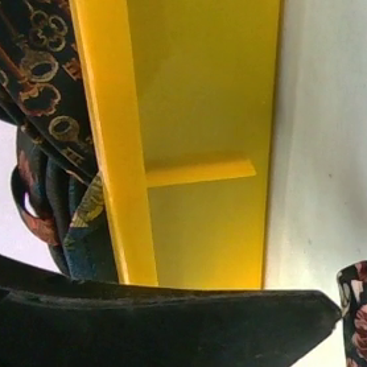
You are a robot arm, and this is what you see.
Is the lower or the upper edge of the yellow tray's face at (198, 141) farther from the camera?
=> the lower edge
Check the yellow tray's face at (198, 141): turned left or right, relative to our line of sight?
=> right
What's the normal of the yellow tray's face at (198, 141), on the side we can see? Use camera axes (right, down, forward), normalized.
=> (0.47, 0.51, -0.72)
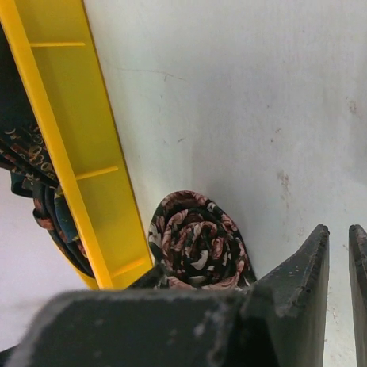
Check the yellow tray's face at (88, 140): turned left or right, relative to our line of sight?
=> right
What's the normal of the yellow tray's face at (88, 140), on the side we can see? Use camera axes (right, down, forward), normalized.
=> (0.63, 0.22, -0.74)
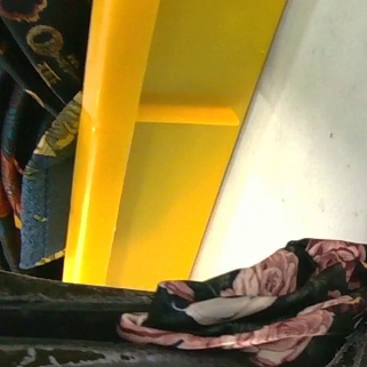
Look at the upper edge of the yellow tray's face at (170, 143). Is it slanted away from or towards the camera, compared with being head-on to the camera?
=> towards the camera
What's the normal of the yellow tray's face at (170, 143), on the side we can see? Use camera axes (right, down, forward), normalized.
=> (0.55, 0.62, -0.56)
